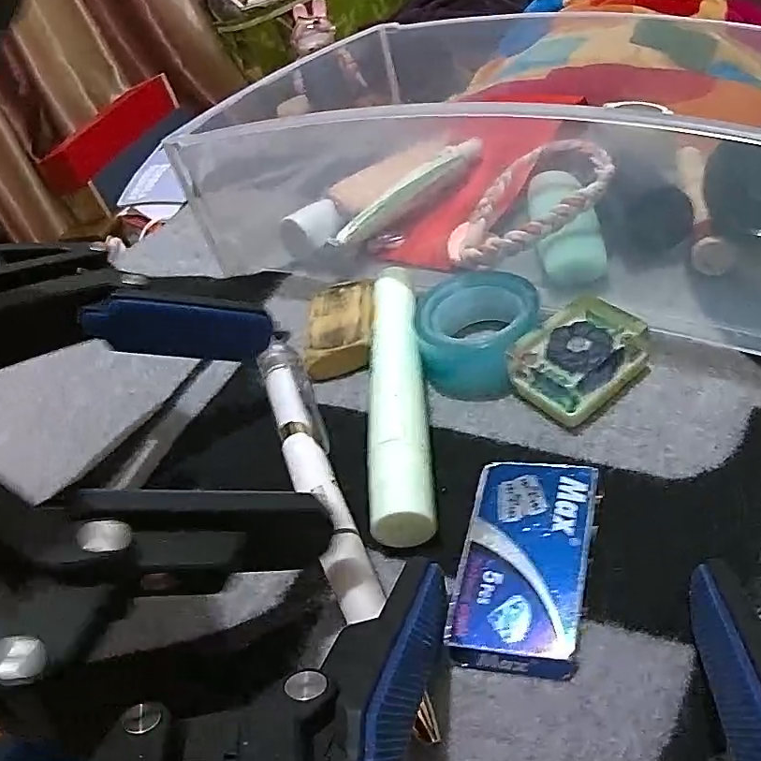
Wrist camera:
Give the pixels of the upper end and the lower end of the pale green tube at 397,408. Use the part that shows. 393,268 and 407,547
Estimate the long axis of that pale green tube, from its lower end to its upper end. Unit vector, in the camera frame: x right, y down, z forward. [-0.01, -0.67, 0.74]
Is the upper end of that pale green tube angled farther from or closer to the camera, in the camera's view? Farther.
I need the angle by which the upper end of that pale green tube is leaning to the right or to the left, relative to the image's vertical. 3 deg left.
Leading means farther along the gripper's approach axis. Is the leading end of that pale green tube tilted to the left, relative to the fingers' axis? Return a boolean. True
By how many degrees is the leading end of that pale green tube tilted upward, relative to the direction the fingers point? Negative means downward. 34
